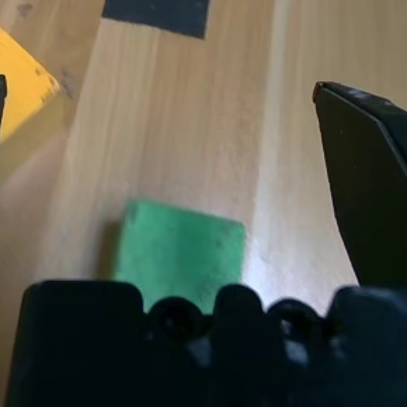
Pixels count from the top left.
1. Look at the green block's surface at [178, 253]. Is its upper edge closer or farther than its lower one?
farther
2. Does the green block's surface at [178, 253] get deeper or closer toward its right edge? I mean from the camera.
deeper
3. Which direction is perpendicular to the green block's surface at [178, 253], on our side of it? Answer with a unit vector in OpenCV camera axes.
(0.18, -0.26, -0.95)
